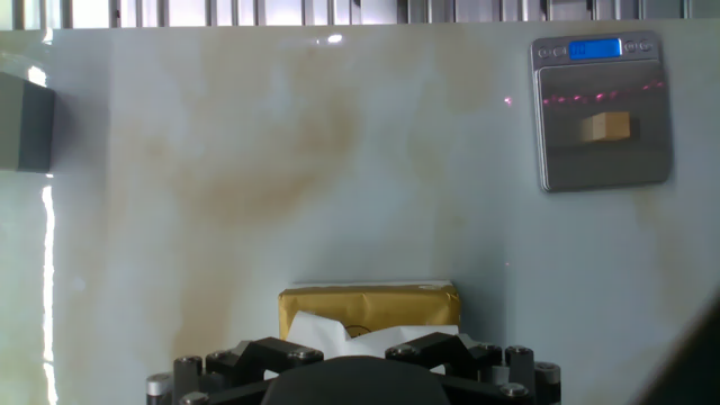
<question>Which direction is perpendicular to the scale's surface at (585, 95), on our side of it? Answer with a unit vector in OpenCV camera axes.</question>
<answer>x=0.04, y=0.00, z=-1.00</answer>
